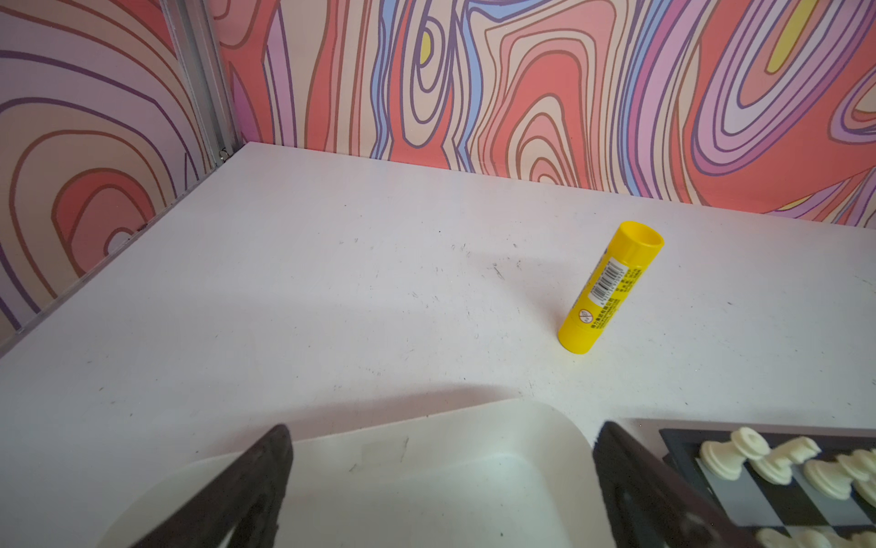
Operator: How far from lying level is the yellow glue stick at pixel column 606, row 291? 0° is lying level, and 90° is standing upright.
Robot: 89°
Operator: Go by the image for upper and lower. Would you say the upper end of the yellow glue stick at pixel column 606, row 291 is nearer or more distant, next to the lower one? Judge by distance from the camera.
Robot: nearer
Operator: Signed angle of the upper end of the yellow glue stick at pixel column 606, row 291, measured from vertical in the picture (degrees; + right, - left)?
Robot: 33
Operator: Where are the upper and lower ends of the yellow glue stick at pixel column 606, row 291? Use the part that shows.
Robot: column 648, row 226 and column 568, row 350
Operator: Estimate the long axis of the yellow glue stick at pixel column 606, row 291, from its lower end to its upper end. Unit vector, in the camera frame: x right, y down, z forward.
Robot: (0.15, -0.75, -0.64)
